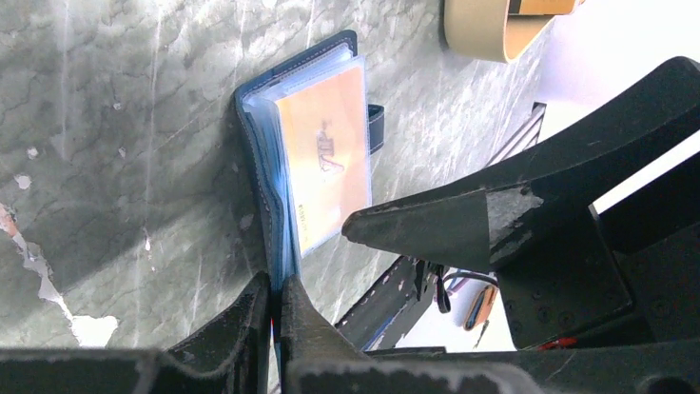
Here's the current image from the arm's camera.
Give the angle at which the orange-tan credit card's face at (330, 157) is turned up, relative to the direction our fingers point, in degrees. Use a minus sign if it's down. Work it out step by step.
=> Normal (right, down, forward): x=0.68, y=0.38, z=-0.62
Fingers: x=-0.08, y=-0.72, z=0.69
Result: 18
